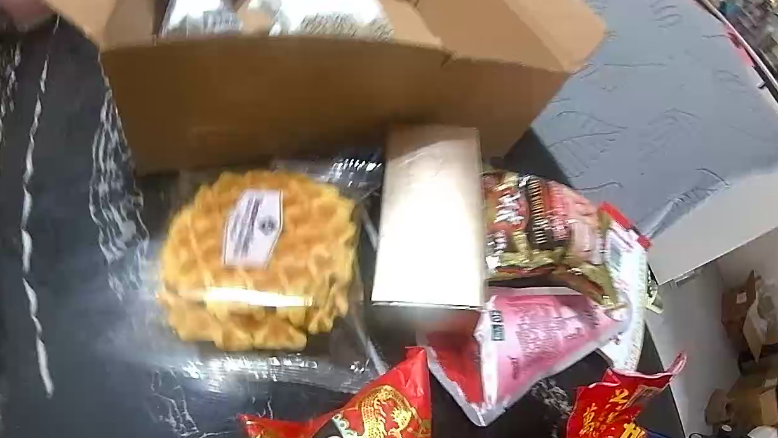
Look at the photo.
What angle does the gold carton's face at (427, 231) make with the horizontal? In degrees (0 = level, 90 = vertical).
20°.

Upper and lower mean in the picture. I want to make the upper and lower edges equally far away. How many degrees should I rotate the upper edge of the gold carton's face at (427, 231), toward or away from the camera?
Turn it 33° toward the camera.

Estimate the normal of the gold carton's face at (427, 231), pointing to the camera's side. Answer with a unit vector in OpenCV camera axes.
(-0.05, -0.57, -0.82)

